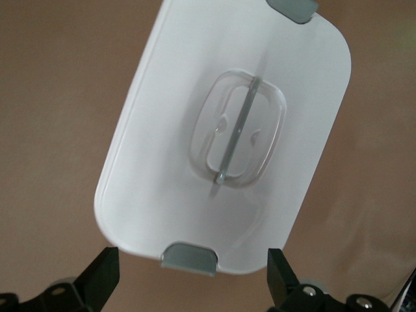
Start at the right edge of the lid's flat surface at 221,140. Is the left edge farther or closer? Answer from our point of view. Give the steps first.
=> Normal (right, down, forward): [0.29, 0.13, -0.95]
Result: Closer
